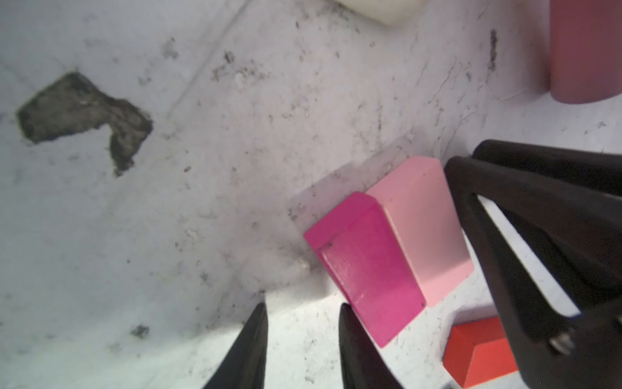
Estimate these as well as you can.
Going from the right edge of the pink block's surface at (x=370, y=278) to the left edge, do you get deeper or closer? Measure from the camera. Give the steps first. Normal (right, down, forward): x=0.29, y=0.20, z=-0.94
Result: Closer
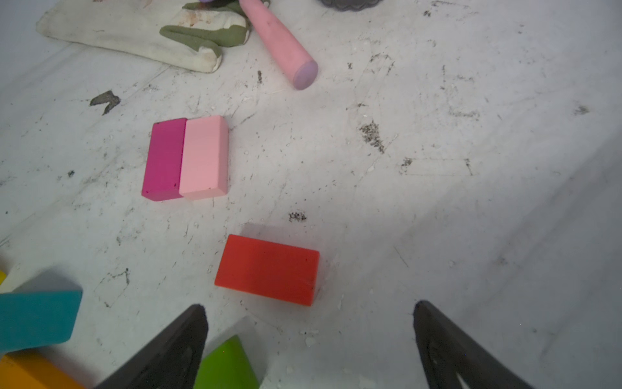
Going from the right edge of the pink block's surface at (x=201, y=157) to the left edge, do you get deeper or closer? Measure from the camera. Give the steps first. Normal (right, down, forward): x=-0.08, y=-0.32, z=-0.95
Result: Deeper
